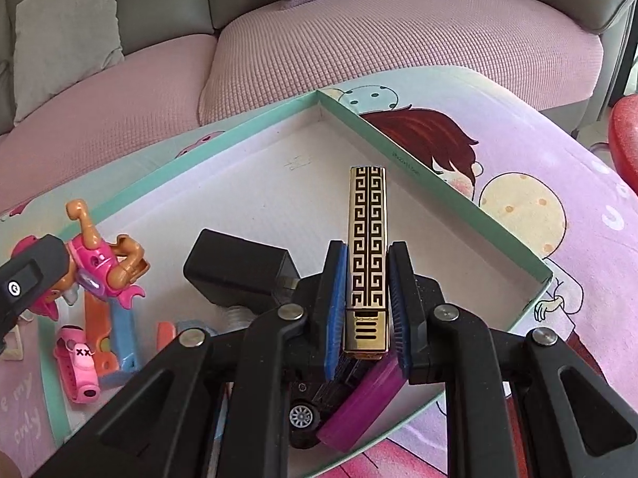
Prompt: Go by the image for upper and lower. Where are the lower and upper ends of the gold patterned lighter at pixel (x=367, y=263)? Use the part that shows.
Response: (x=364, y=359) and (x=370, y=165)

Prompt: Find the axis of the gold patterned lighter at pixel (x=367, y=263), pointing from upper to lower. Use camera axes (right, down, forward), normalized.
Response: x=-0.11, y=0.89, z=-0.45

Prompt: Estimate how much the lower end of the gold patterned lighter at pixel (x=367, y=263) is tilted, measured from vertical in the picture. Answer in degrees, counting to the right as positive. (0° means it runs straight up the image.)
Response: -2

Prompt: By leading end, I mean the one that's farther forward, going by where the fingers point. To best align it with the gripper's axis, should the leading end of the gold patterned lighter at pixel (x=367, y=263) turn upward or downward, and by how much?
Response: Turn it 35° down

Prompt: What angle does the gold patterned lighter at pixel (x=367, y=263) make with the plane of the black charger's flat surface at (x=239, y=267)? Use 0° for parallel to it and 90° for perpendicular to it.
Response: 2°

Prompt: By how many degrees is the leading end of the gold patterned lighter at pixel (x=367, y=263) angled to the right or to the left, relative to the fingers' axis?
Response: 2° right

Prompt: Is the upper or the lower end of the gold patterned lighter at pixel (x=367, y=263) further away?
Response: Upper

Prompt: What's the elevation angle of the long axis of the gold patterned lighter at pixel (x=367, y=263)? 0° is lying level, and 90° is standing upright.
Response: 7°

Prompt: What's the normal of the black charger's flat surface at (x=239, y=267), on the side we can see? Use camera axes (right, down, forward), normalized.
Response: x=-0.13, y=-0.49, z=-0.86

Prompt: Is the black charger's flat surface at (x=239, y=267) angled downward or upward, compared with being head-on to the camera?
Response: Up

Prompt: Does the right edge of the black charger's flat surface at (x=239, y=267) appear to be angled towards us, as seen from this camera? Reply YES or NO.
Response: YES

